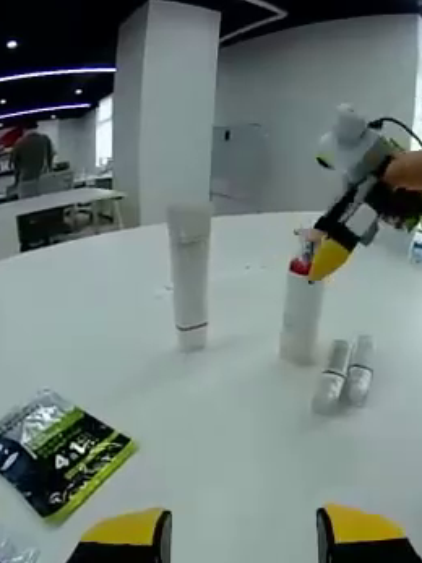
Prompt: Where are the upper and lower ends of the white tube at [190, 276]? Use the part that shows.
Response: [189, 203] and [192, 349]

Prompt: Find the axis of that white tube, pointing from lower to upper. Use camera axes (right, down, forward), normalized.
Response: (0.00, -0.95, -0.31)

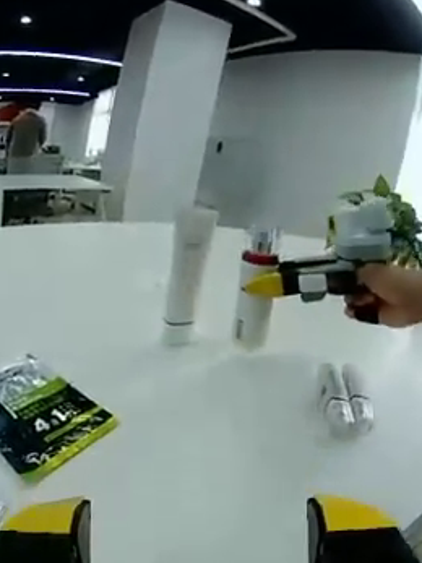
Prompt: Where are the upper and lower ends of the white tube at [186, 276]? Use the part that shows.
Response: [199, 207] and [173, 344]

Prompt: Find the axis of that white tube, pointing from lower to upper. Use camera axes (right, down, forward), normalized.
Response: (0.20, -0.95, -0.25)

